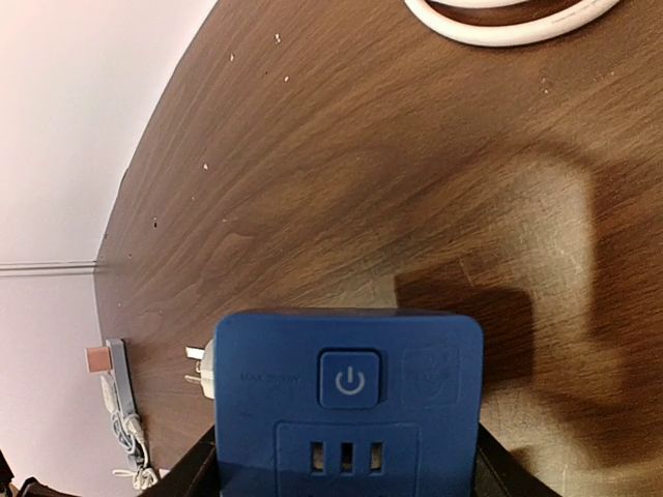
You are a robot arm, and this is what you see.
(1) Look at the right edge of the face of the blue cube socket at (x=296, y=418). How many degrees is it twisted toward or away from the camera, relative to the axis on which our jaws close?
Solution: 0°.
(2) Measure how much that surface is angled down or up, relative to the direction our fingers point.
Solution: Up by 32°.
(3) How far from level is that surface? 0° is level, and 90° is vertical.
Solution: 44°.
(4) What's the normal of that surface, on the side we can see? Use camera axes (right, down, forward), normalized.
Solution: x=-0.03, y=-0.14, z=-0.99
